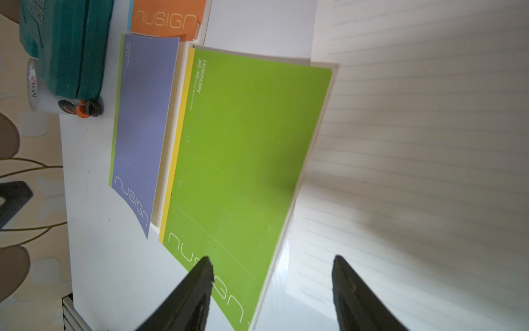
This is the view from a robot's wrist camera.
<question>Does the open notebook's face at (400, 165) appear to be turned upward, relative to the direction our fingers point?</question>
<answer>Yes.</answer>
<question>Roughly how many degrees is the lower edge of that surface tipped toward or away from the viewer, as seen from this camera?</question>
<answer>3° away from the viewer.</answer>
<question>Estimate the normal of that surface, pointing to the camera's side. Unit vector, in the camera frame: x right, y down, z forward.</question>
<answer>(-0.49, 0.06, -0.87)</answer>
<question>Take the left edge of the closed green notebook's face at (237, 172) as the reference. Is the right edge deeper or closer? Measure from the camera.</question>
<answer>Closer.</answer>
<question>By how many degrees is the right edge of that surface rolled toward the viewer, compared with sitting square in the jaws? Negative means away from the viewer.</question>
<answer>29</answer>
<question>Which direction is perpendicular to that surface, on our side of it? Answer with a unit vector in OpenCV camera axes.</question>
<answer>(-0.49, 0.06, -0.87)</answer>
